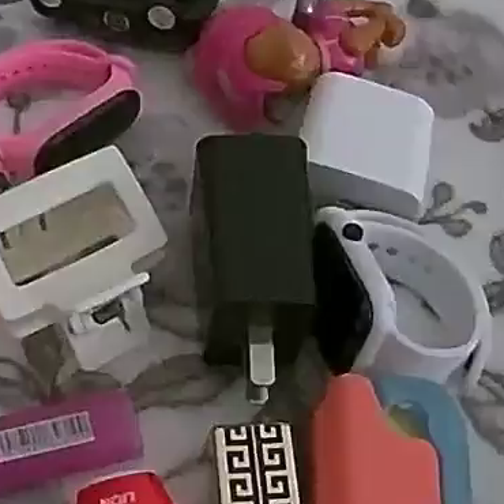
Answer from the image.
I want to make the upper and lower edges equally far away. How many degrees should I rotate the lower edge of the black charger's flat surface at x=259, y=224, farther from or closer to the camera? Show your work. Normal (right, down, forward): x=0.16, y=-0.47, z=-0.87
Result: turn it farther from the camera by 30°
